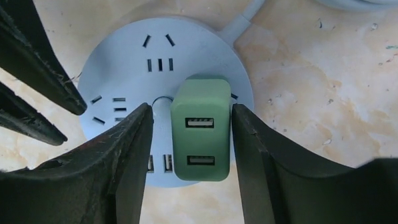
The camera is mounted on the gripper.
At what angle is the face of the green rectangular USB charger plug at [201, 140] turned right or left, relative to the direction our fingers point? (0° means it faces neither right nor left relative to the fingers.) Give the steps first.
Normal (right, down, forward): [-0.06, 0.33, -0.94]
Fingers: [0.00, -0.85, 0.53]
Result: 4 degrees left
